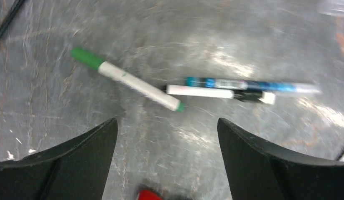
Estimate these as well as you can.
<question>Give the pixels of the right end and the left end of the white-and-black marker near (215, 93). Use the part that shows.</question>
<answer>(275, 98) and (162, 88)</answer>
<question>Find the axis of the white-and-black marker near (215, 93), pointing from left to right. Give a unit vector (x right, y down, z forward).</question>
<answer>x=0.99, y=0.09, z=0.06</answer>
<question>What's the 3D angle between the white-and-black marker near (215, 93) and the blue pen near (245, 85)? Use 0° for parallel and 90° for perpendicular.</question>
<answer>2 degrees</answer>
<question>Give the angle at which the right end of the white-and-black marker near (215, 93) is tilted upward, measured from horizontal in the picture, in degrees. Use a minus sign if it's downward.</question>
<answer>-5</answer>
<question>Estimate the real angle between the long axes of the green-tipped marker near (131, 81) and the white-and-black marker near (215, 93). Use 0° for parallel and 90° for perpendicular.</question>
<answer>24 degrees</answer>
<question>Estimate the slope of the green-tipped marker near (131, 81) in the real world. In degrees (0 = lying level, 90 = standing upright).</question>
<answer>1 degree</answer>
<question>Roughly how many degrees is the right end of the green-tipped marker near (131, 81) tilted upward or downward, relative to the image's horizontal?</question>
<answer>28 degrees down</answer>
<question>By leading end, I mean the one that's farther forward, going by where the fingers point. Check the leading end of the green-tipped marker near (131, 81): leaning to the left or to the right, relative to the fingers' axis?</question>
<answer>left</answer>
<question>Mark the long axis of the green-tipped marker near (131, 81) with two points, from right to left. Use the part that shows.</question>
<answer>(183, 109) and (71, 49)</answer>
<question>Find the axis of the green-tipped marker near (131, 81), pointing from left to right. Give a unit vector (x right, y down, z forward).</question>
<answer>x=0.87, y=0.47, z=0.16</answer>
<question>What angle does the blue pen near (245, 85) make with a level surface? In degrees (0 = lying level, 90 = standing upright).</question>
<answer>0 degrees</answer>
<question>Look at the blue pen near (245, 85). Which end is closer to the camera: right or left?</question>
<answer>left</answer>
